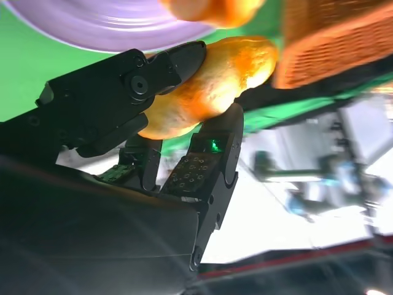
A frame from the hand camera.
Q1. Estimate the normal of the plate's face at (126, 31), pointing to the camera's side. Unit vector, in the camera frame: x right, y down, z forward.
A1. [0.32, 0.95, -0.06]

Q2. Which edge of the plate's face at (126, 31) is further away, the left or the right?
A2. The right edge.

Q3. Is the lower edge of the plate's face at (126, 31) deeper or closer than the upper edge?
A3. Deeper.

